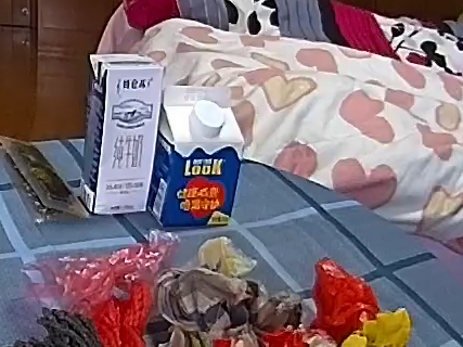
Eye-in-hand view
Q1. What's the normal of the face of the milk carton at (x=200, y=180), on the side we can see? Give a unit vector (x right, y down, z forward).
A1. x=0.48, y=0.37, z=-0.80

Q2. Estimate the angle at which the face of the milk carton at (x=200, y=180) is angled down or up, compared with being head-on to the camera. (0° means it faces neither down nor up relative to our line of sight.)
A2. 25° down

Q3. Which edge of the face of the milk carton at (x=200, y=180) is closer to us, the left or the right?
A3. left

